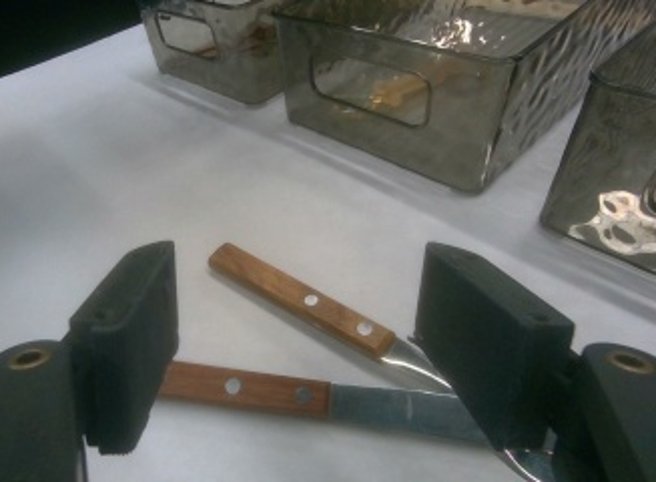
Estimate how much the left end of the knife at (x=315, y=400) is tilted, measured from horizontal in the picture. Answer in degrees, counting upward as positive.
8
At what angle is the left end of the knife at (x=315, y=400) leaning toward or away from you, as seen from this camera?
away from me by 3°
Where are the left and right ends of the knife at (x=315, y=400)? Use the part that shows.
(x=162, y=379) and (x=485, y=423)
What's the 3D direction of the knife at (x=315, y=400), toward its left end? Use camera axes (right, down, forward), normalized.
x=-1.00, y=-0.06, z=0.05
